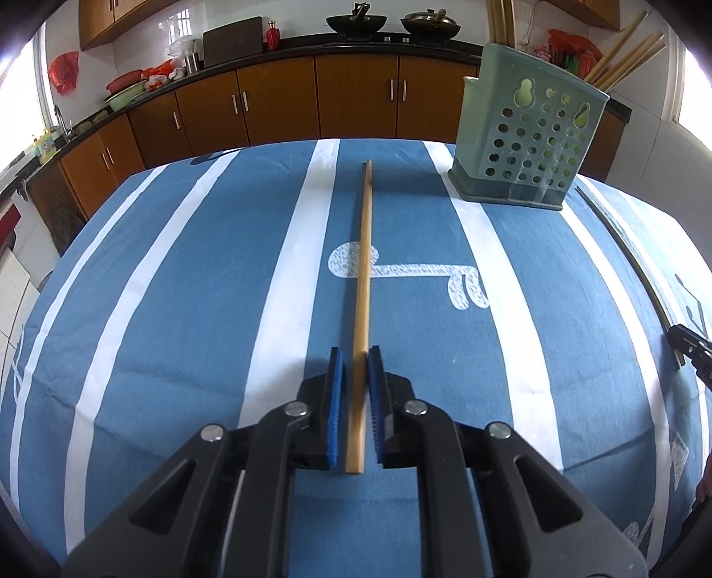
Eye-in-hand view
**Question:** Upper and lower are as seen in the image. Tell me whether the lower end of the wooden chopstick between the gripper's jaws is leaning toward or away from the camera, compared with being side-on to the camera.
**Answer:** Toward.

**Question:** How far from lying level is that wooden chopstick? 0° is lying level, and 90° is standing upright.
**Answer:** 1°.

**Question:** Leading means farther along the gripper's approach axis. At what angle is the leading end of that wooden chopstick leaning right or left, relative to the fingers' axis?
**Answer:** Right by 4°.

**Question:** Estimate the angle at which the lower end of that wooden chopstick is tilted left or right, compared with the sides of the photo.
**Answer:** Left by 3°.

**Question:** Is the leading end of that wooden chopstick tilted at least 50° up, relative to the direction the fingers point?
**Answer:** No.

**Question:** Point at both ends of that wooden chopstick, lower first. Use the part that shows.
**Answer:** [353, 474] and [368, 160]

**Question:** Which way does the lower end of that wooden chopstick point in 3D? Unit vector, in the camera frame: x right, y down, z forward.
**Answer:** x=-0.05, y=0.77, z=-0.63

